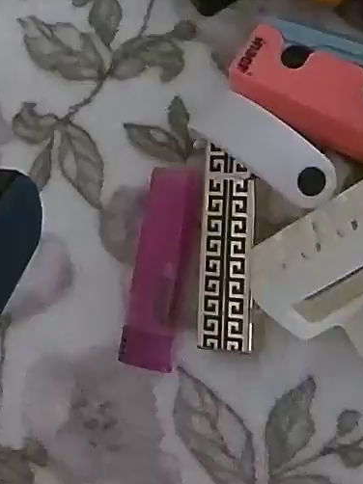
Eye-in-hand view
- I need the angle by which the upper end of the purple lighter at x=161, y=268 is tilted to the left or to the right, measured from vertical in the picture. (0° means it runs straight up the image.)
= Right by 11°.
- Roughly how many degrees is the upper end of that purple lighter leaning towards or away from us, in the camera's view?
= Away by 7°.
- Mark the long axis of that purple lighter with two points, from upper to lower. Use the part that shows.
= x=182, y=168 and x=142, y=368
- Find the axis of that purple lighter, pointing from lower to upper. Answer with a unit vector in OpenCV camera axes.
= x=0.20, y=-0.97, z=0.16
